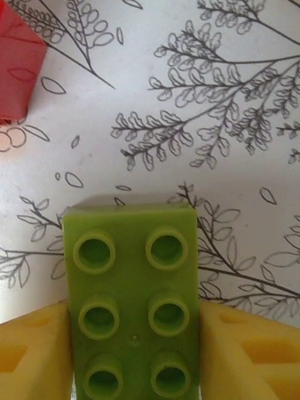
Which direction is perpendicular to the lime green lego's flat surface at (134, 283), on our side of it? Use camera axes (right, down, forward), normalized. [0.08, 0.17, -0.98]
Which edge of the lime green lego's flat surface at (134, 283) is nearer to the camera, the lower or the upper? the upper edge
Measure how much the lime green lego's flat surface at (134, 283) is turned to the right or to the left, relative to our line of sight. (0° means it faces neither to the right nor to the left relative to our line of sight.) to the right by 2°
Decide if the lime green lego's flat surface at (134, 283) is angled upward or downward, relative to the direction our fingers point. upward
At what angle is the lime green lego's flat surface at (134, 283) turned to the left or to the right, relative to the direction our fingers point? to the right by 1°
